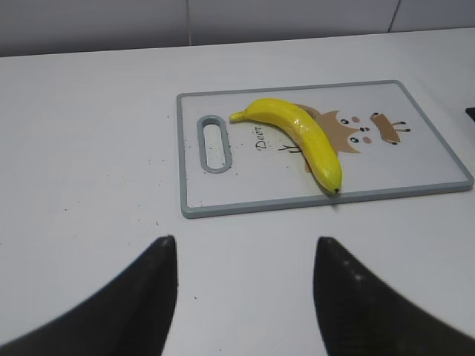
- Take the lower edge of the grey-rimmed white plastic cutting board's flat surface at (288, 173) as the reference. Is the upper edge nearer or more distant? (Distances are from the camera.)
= More distant.
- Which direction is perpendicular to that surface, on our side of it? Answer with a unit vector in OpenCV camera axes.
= x=0.02, y=-0.64, z=-0.77
